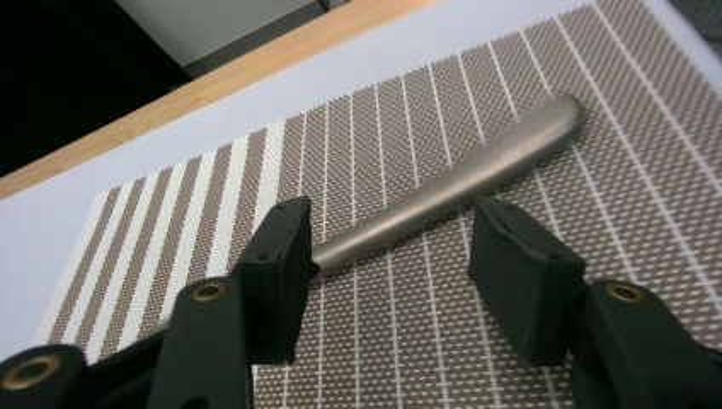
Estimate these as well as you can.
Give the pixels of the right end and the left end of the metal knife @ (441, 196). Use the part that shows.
(586, 114) and (316, 267)
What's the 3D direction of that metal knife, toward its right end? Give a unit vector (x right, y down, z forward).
x=0.85, y=-0.50, z=-0.18
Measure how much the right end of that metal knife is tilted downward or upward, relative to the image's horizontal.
upward by 30°
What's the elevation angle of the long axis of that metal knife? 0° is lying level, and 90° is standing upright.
1°
